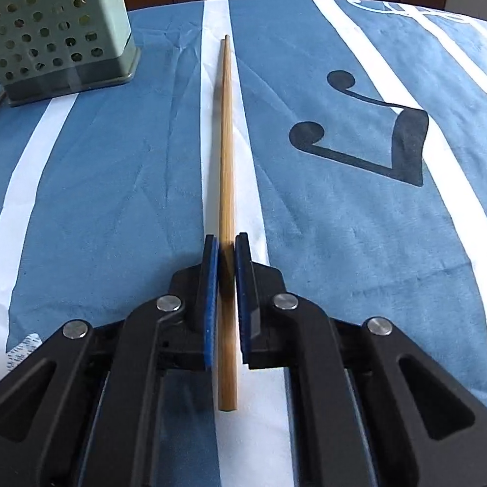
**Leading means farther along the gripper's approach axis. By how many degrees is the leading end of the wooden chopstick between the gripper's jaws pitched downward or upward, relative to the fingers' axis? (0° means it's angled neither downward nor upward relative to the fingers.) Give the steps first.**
Ends: upper (x=226, y=36); lower (x=227, y=411)
Axis, lower to upper (right, down, forward): [-0.03, -0.90, 0.43]
Fingers: [-0.05, -0.49, 0.87]
Result: Upward by 35 degrees

